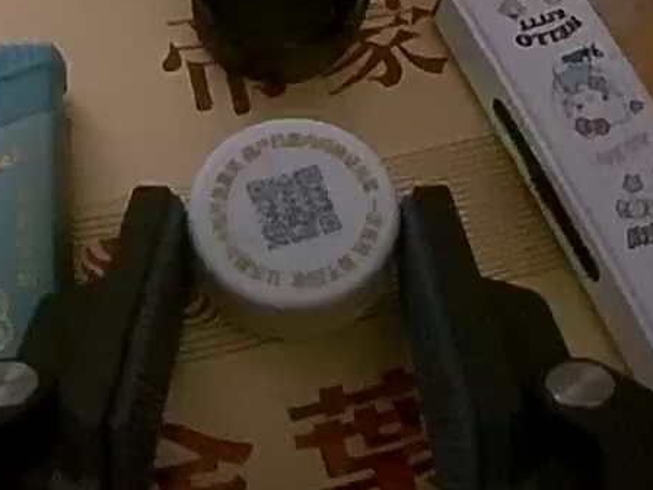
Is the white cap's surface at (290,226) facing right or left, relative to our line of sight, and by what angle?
Right by 1°.
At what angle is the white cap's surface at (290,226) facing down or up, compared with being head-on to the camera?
Up by 23°.
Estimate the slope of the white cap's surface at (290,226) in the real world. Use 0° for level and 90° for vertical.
5°.
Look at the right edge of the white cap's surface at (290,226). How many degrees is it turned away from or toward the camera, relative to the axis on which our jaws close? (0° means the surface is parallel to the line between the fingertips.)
0°.
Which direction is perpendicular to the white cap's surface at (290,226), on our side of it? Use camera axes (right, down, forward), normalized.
(0.05, -0.37, -0.93)
